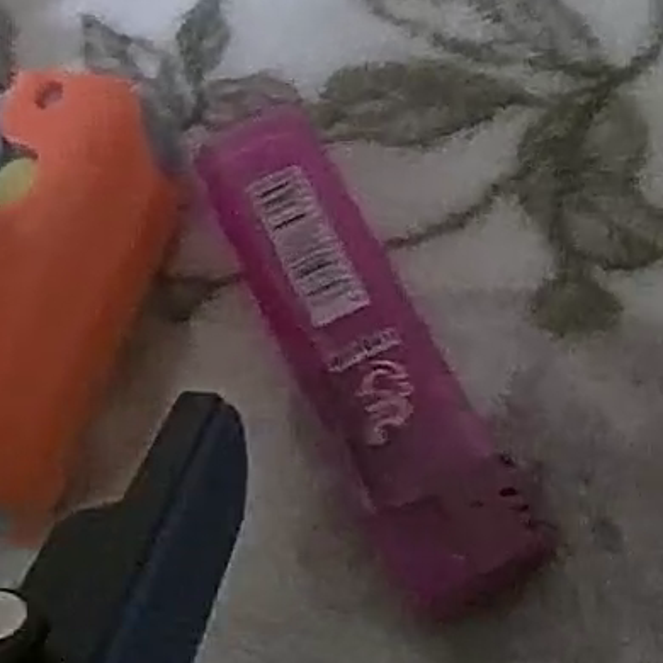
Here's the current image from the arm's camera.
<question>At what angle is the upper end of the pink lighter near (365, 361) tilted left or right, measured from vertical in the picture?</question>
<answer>28° left</answer>
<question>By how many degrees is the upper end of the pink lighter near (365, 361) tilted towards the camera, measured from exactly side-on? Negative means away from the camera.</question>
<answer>-24</answer>
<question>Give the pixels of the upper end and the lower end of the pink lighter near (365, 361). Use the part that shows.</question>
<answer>(244, 121) and (493, 596)</answer>
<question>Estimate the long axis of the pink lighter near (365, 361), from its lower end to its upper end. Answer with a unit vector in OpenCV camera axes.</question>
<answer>[-0.41, -0.81, 0.42]</answer>
